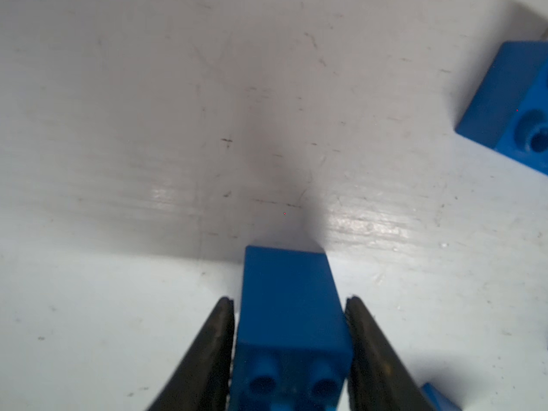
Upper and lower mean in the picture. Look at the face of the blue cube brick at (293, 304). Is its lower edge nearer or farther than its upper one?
nearer

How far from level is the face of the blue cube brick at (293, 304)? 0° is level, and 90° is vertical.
87 degrees

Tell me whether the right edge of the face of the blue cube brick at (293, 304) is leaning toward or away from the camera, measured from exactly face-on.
away

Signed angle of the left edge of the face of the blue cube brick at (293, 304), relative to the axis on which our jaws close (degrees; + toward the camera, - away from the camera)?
7

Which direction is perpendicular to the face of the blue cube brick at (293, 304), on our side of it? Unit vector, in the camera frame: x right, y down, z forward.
(0.11, -0.90, -0.42)

